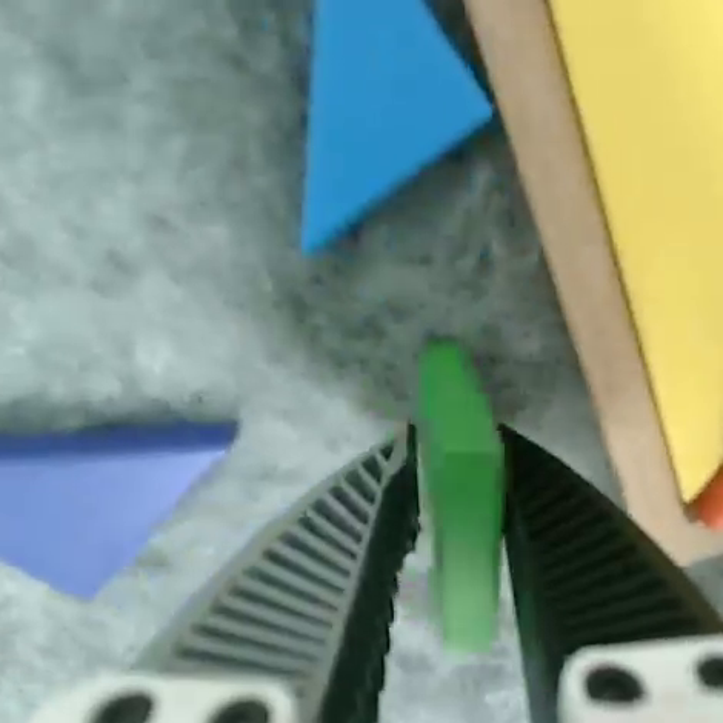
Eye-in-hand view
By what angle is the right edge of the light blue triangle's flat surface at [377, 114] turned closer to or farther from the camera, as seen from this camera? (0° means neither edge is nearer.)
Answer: Closer by 6°.
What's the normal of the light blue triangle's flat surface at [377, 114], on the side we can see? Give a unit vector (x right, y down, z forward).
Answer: x=-0.12, y=0.42, z=-0.90
